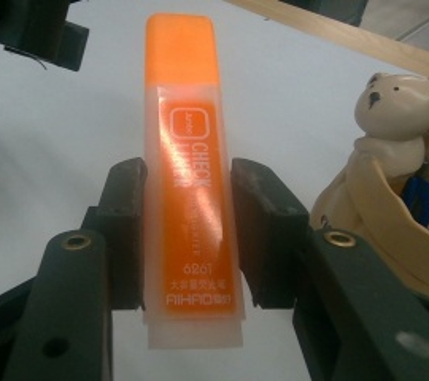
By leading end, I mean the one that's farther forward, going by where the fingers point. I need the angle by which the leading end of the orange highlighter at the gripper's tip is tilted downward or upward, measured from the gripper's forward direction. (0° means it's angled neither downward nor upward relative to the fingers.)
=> 55 degrees upward
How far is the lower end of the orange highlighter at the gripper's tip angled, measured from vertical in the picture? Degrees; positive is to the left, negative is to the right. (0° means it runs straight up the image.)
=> -3
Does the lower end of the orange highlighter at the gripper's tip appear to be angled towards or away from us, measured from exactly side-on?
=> towards us
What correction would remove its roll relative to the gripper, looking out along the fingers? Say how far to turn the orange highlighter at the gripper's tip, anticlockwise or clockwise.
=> turn it 2 degrees clockwise
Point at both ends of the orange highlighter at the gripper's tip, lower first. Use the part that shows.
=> (x=197, y=347) and (x=181, y=11)
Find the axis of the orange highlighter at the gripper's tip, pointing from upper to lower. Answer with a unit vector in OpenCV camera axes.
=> x=0.07, y=0.95, z=-0.29
